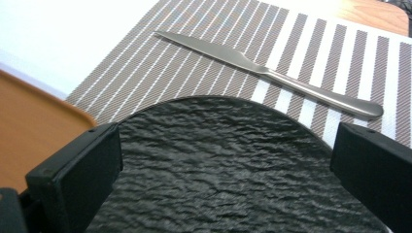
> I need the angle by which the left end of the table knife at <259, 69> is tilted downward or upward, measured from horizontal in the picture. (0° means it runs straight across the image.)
22° up.
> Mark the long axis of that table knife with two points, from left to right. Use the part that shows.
<156, 27> and <379, 119>
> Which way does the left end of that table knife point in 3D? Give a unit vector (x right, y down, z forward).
x=-0.87, y=-0.43, z=0.22
